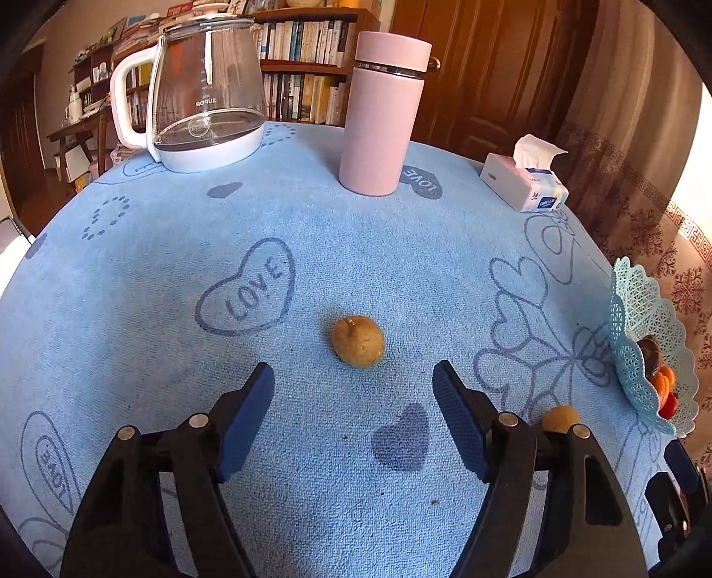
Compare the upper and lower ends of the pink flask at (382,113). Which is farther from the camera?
lower
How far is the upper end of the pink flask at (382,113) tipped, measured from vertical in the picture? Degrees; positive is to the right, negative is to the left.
14
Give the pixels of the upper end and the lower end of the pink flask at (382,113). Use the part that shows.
(401,35) and (363,194)
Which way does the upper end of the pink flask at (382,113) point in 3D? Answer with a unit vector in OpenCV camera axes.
[0.18, -0.62, -0.76]
